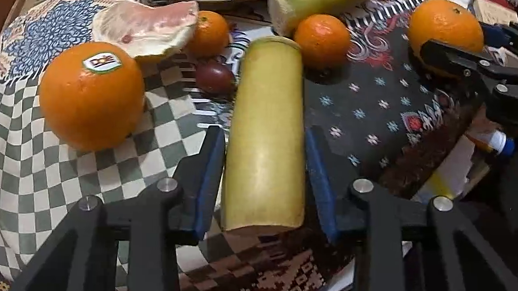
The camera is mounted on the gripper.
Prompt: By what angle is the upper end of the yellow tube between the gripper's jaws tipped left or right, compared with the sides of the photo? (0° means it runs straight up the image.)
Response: 3° right

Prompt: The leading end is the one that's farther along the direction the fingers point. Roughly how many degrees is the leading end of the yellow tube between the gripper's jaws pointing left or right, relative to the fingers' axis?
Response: 3° right

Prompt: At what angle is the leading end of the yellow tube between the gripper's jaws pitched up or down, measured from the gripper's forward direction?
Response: 28° up

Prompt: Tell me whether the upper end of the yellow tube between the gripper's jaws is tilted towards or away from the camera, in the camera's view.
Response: away

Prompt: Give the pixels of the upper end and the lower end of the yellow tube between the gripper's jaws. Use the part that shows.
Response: column 271, row 36 and column 262, row 235

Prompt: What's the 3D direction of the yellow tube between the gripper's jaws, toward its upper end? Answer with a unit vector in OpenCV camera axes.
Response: x=0.06, y=-0.86, z=0.50

